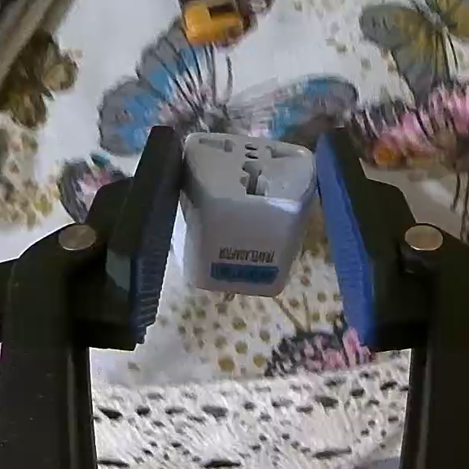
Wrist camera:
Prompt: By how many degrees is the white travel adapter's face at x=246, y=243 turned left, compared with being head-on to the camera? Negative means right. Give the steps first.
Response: Normal (right, down, forward): x=-0.06, y=0.71, z=-0.70
Result: 4

